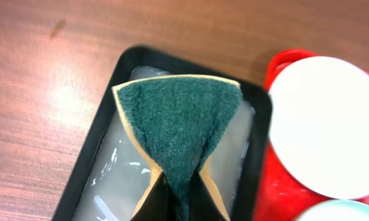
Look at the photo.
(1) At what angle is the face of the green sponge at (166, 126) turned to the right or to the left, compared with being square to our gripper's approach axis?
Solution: right by 3°
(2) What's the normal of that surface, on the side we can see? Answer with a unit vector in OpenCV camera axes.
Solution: [0.06, -0.09, -0.99]
